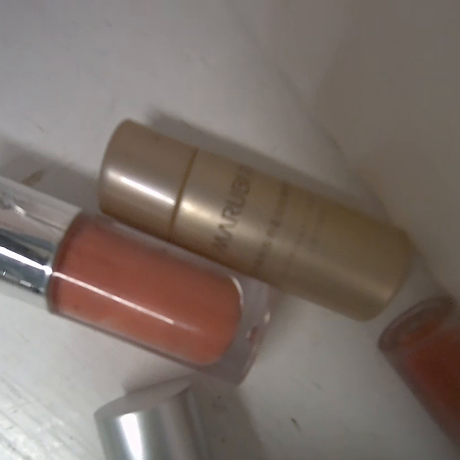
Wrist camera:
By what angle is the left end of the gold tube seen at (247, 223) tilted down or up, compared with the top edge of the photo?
25° up
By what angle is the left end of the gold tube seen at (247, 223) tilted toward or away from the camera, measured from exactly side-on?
3° toward
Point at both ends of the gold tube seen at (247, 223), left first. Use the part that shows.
(104, 156) and (396, 292)
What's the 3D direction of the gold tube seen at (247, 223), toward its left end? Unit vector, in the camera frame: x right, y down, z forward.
[-0.92, -0.40, -0.02]
